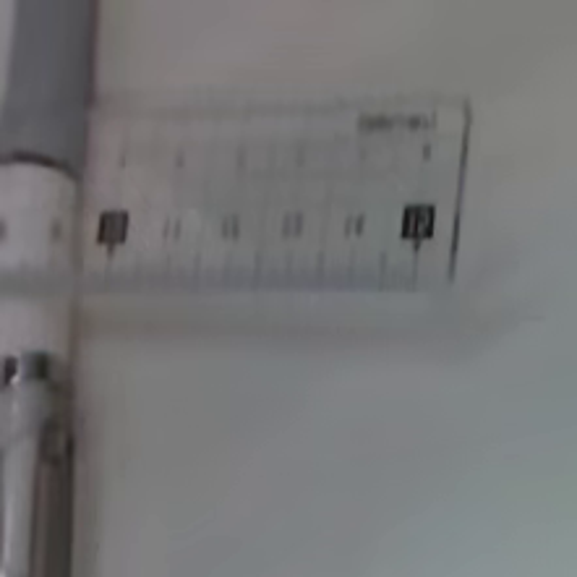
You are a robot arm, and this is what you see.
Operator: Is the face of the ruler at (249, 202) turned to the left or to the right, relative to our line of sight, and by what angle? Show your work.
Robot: Normal (right, down, forward): (-0.54, -0.33, -0.78)
Result: 36° to the left
